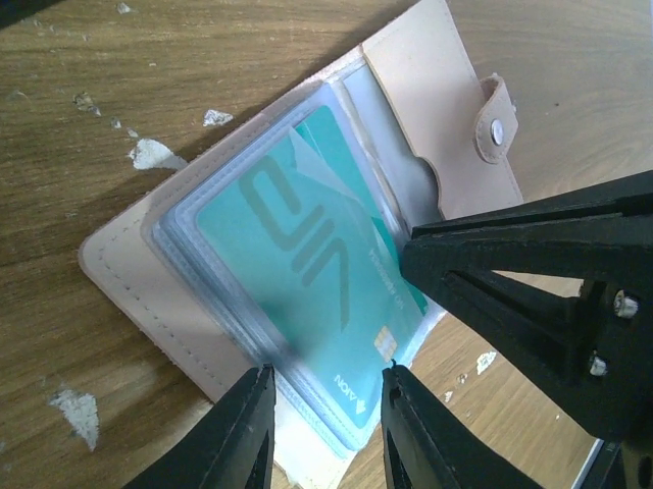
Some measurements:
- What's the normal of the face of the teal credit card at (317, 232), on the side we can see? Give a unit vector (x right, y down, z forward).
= (0.67, 0.05, -0.74)
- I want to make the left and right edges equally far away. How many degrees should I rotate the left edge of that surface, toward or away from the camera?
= turn it 41° away from the camera
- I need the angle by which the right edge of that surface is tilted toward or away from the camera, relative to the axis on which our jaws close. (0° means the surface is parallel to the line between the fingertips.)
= 42° away
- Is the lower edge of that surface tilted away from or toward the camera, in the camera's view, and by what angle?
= 2° away
